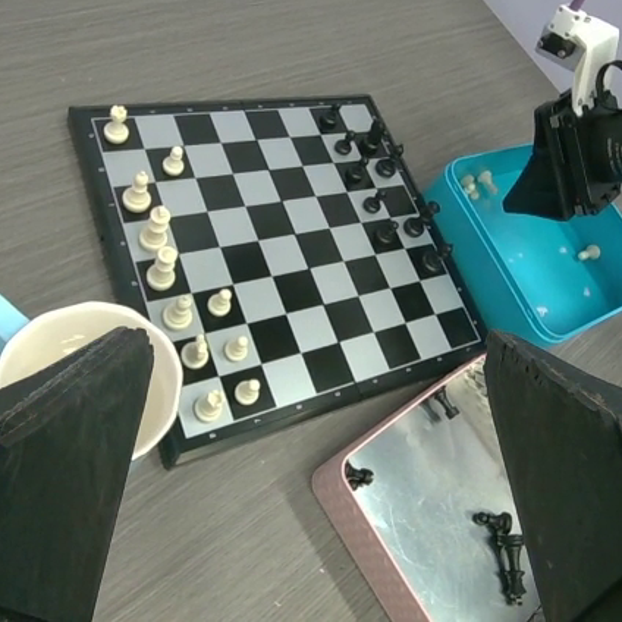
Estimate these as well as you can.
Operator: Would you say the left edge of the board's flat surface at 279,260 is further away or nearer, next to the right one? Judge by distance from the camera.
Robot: Nearer.
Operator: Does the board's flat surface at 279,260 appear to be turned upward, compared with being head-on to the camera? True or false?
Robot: True.
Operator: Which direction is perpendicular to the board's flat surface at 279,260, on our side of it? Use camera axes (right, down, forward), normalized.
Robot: x=0.35, y=-0.39, z=-0.85
